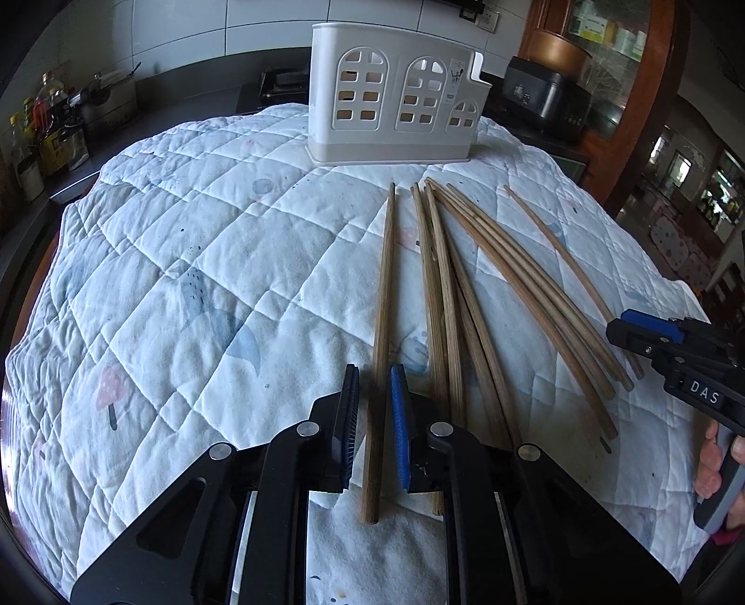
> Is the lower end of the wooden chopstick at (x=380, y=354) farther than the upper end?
No
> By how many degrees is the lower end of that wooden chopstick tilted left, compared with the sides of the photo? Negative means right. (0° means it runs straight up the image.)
4
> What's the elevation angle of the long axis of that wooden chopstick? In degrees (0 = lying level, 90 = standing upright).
1 deg
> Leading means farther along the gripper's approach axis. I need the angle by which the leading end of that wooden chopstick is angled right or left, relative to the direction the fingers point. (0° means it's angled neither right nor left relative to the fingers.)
5 deg right
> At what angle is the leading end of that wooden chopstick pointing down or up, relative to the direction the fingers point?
36 deg up
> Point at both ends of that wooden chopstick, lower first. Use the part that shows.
(x=367, y=523) and (x=391, y=182)
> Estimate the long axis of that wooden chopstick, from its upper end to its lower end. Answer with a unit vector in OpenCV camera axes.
x=-0.08, y=0.78, z=-0.62
